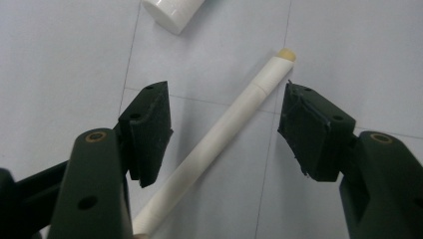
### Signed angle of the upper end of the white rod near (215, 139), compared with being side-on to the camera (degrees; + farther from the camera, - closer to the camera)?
2

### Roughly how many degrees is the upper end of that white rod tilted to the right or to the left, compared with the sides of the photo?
right by 40 degrees

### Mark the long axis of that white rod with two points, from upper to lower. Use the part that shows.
(290, 50) and (136, 234)

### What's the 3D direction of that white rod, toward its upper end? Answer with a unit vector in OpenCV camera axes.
[0.64, -0.76, 0.08]

